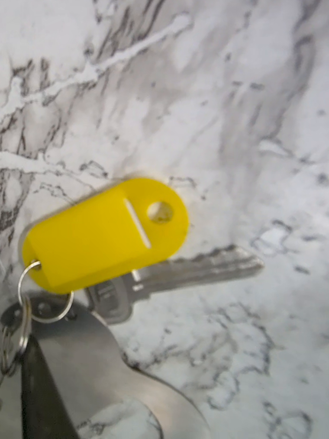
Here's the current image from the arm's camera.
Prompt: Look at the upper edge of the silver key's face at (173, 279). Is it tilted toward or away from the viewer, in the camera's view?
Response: Toward.

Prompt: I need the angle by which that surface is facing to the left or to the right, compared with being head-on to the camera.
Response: 10° right.

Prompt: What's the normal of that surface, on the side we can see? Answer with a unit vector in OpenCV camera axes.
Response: x=0.15, y=0.35, z=-0.92

